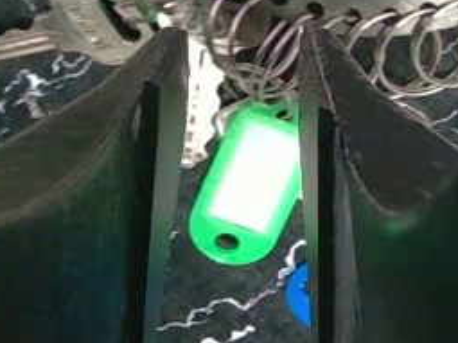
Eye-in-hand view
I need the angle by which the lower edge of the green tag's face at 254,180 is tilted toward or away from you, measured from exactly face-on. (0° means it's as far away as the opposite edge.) Away from me by 29 degrees.
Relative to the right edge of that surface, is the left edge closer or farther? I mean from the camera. Farther.
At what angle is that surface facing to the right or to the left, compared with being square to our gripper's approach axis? To the left by 11 degrees.
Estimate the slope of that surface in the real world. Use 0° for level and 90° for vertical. 7 degrees.
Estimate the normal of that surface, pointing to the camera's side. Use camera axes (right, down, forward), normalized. [-0.20, 0.46, -0.86]
